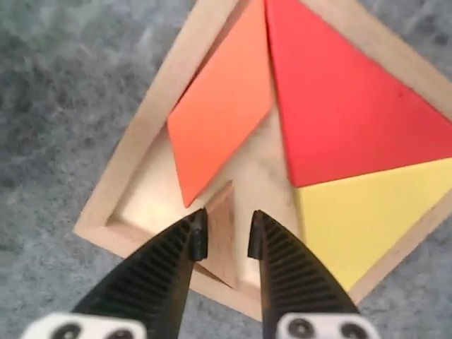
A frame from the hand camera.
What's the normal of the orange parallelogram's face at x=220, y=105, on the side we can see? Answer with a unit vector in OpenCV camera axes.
(-0.05, 0.33, -0.94)
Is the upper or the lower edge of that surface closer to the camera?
upper
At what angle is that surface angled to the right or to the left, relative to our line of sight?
4° left
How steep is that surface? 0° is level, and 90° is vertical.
4°
